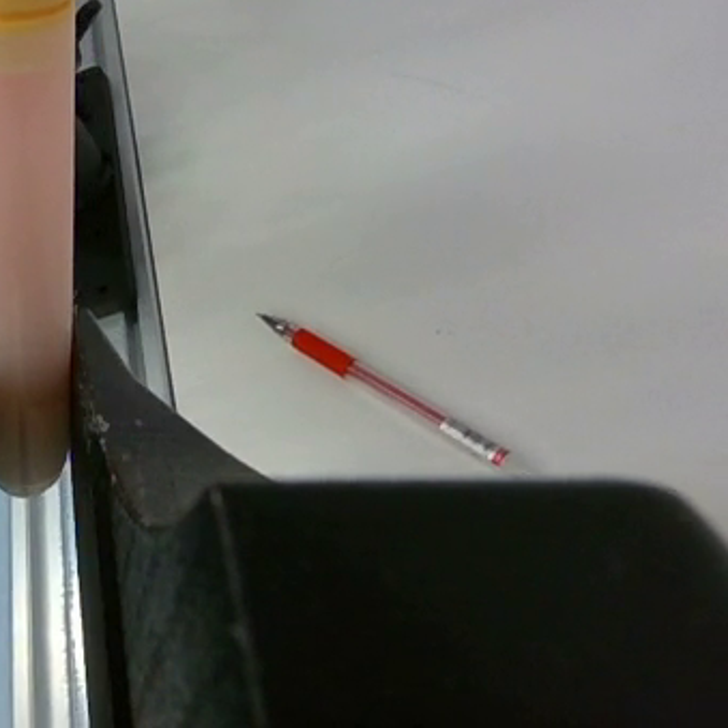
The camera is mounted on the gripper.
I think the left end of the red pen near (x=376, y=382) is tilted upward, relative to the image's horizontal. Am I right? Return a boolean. True
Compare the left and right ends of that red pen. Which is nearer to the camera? The right end
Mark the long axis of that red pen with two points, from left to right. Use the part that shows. (x=259, y=313) and (x=508, y=461)
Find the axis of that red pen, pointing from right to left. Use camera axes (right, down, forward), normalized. [-0.80, -0.47, 0.38]
